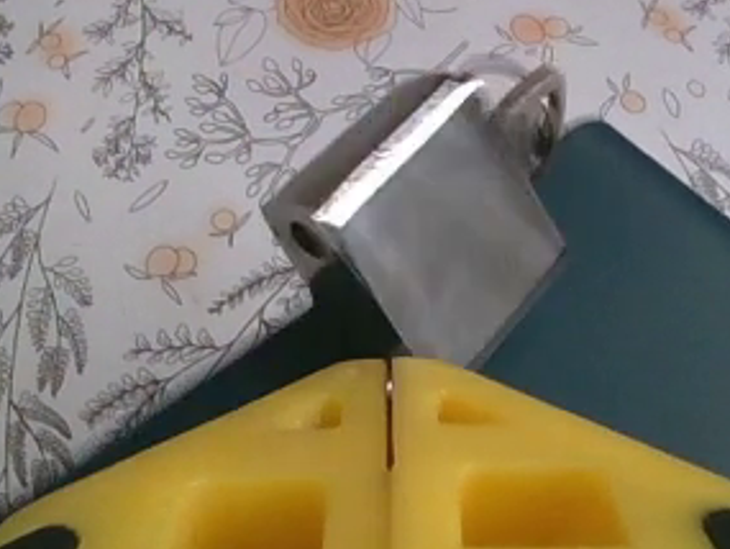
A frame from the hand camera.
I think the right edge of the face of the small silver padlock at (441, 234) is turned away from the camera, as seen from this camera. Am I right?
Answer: Yes.
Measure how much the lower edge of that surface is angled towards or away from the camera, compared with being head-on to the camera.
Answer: Away by 3°.
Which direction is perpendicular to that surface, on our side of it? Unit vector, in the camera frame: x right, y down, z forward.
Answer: x=0.61, y=0.08, z=-0.79
